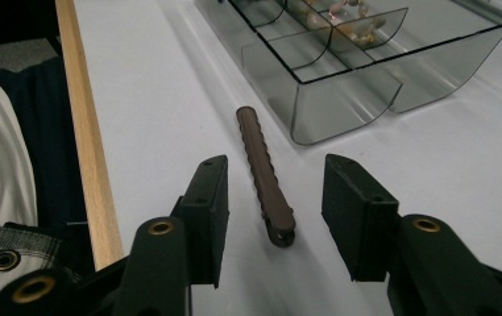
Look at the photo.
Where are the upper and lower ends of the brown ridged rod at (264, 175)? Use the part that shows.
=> (244, 106) and (285, 246)
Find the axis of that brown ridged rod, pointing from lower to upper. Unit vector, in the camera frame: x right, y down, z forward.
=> x=-0.19, y=-0.71, z=0.68
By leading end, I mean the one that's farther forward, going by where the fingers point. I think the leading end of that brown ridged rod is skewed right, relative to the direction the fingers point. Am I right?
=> No.
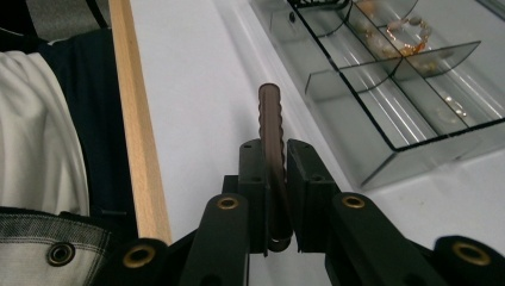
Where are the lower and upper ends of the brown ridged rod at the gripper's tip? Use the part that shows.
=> (284, 250) and (266, 83)
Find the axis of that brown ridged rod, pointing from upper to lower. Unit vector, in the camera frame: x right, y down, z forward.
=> x=0.04, y=0.83, z=-0.56
